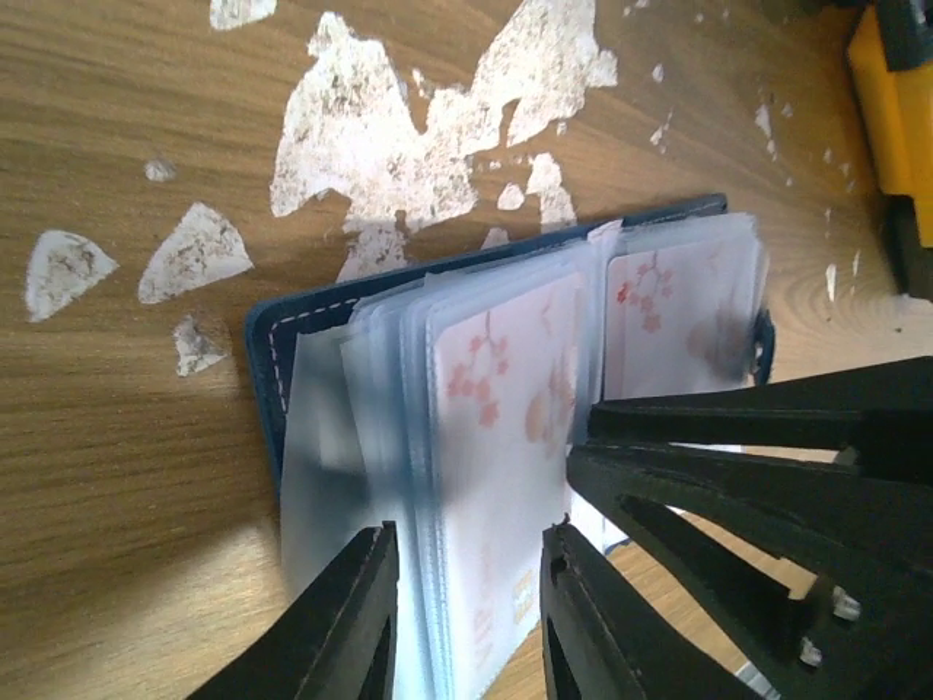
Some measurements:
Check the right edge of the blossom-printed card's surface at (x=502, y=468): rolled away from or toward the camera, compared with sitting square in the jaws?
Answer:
Away from the camera
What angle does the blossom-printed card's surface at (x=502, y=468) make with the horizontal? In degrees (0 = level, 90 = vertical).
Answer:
12°
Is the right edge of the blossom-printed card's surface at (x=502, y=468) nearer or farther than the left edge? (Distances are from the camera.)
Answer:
Farther
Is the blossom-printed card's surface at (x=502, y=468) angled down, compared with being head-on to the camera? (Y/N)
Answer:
Y
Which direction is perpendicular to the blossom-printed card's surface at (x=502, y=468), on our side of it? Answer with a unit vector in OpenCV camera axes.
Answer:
x=0.80, y=0.16, z=-0.58
